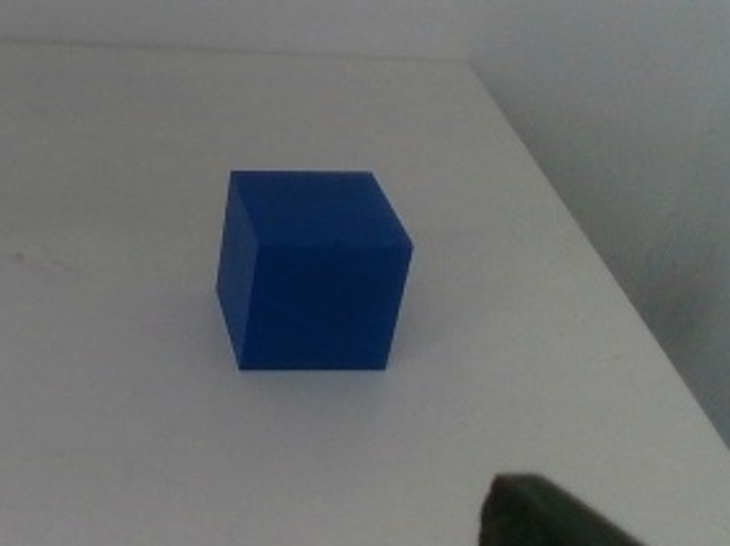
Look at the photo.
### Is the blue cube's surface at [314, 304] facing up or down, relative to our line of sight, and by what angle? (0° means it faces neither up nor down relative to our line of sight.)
41° down

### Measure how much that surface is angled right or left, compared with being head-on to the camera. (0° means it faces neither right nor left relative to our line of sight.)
15° right

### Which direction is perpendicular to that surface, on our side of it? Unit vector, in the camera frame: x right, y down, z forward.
(0.23, 0.63, -0.74)

